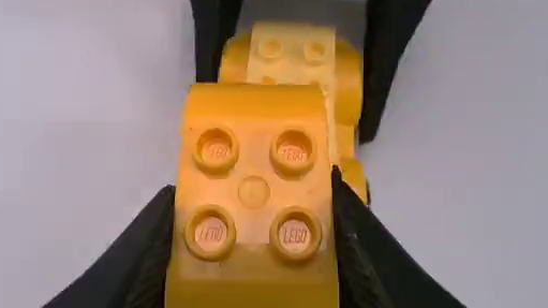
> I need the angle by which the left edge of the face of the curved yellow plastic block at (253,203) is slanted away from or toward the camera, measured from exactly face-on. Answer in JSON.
{"direction": "away", "degrees": 4}
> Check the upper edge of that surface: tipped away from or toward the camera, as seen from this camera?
Away
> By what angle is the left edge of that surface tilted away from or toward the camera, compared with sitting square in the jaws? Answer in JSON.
{"direction": "away", "degrees": 3}
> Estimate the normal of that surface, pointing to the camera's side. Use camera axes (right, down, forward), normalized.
x=-0.02, y=-0.25, z=-0.97
